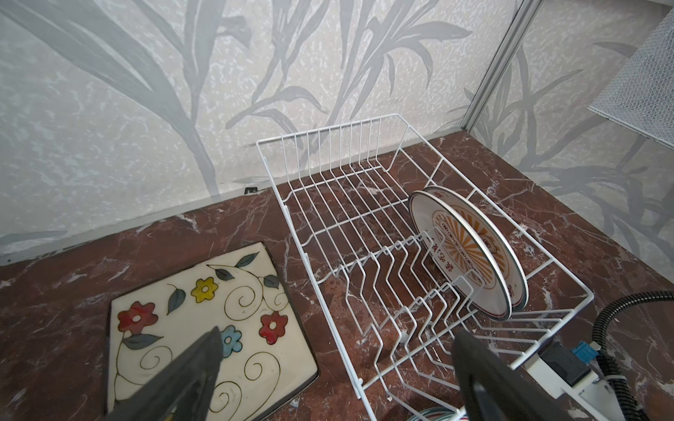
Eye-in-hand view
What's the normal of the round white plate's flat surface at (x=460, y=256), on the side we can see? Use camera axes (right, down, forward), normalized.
x=-0.87, y=0.49, z=-0.02

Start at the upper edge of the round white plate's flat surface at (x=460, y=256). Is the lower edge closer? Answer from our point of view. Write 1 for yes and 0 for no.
0

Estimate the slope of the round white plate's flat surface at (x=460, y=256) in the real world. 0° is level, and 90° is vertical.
67 degrees.

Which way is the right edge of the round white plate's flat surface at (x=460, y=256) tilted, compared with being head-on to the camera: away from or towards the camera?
Towards.

